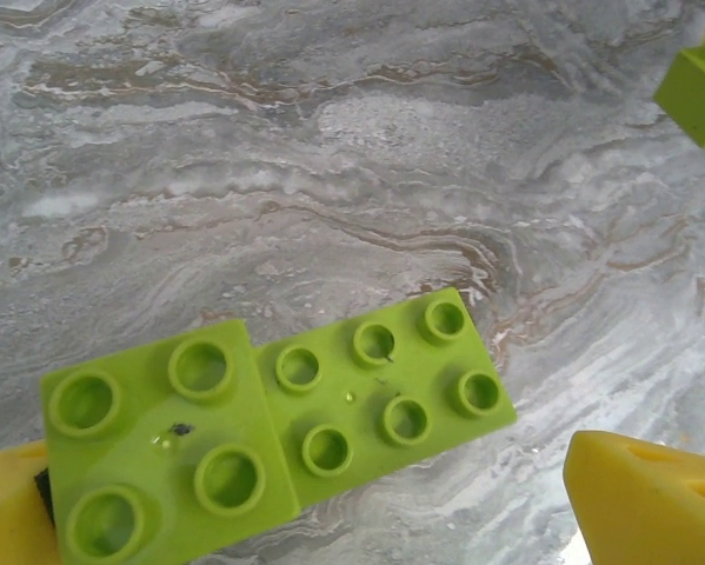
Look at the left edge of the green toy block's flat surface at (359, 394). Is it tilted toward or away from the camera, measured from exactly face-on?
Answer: toward the camera
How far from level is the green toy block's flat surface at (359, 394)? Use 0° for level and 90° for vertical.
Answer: 2 degrees
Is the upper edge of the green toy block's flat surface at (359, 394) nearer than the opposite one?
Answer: no
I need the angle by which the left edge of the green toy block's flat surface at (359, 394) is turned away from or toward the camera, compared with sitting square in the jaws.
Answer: toward the camera by 9 degrees
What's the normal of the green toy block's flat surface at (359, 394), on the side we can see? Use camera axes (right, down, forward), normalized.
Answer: [0.18, -0.40, -0.90]
